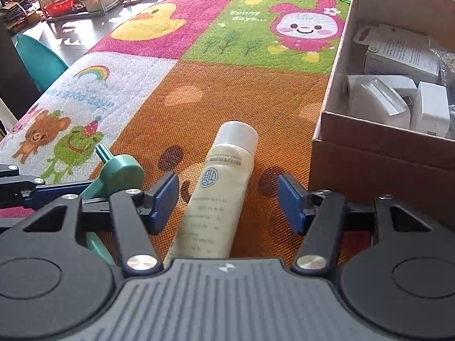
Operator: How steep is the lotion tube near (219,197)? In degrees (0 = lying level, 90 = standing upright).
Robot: 2°
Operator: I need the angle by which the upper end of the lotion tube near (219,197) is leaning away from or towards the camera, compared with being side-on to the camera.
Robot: away by 25°
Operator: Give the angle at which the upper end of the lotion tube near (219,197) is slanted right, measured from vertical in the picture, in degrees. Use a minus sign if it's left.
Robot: 20
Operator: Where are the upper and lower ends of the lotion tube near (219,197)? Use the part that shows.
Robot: (245,123) and (193,270)
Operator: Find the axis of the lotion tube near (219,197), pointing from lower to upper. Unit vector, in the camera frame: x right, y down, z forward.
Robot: [0.29, -0.83, 0.49]
